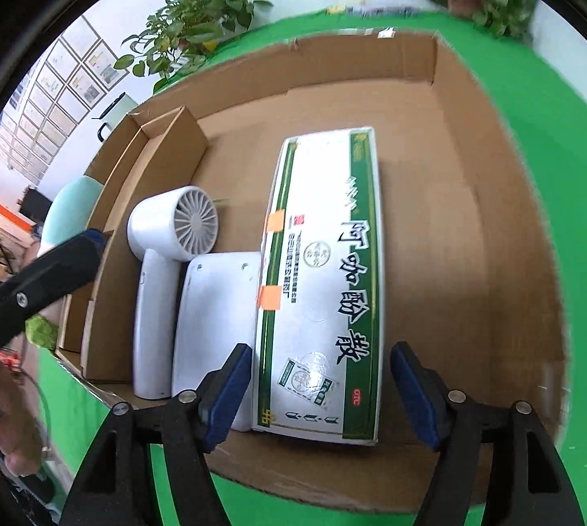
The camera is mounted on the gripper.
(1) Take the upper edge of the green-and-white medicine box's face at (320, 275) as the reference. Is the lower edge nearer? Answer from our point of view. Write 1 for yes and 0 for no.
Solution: 1
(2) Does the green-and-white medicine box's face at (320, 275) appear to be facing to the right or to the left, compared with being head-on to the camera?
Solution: To the left.
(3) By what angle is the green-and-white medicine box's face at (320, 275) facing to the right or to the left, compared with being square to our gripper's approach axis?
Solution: To the left by 10 degrees.
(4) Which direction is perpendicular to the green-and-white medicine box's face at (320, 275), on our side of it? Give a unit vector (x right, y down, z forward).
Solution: [-0.25, -0.34, -0.91]
